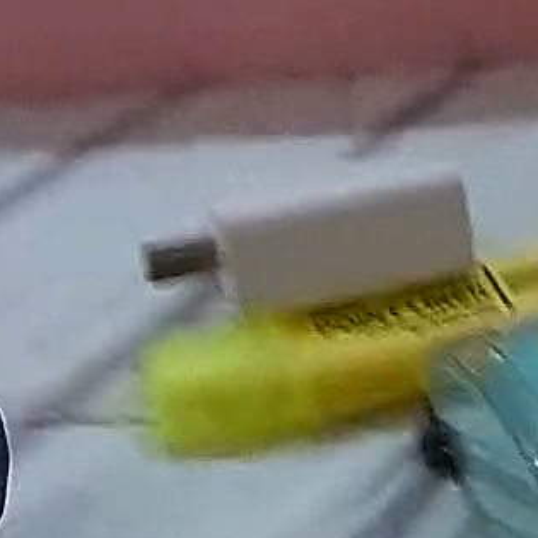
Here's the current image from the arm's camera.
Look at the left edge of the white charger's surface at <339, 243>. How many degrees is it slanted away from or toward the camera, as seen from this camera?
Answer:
Toward the camera by 11 degrees
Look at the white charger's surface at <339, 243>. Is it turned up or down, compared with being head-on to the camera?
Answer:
Down
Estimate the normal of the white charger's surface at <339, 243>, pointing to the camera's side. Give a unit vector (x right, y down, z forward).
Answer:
(0.13, 0.23, -0.96)
